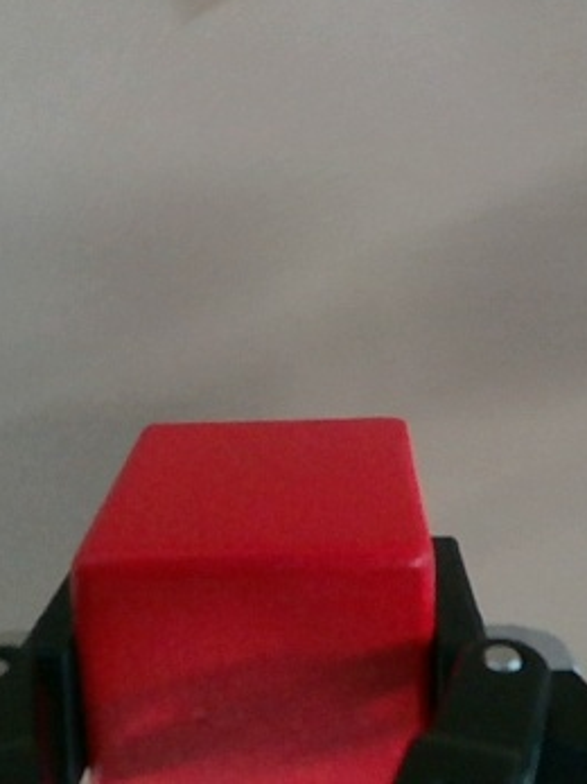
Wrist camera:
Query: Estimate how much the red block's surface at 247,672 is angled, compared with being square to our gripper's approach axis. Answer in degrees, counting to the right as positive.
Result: 0
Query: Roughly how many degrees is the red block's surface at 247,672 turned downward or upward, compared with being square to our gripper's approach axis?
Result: down by 5°
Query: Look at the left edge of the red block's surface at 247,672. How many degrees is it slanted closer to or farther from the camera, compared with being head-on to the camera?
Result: farther by 5°
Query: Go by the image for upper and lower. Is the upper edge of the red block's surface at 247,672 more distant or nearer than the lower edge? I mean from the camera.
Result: nearer
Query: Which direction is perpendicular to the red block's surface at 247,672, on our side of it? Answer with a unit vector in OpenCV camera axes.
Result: (-0.03, 0.33, -0.94)
